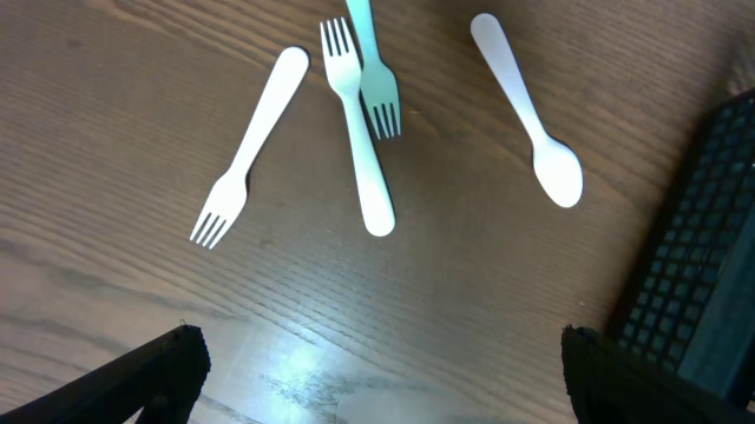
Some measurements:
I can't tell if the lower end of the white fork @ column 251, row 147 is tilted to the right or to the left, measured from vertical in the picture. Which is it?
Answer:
Left.
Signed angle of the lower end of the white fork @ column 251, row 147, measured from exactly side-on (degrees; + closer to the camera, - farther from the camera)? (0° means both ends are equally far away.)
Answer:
2
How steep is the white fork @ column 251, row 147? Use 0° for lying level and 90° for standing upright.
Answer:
1°.
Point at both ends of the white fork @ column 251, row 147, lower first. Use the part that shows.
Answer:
column 203, row 246 and column 299, row 47
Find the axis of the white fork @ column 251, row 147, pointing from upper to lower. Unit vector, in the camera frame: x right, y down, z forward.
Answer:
x=-0.43, y=0.90, z=-0.02
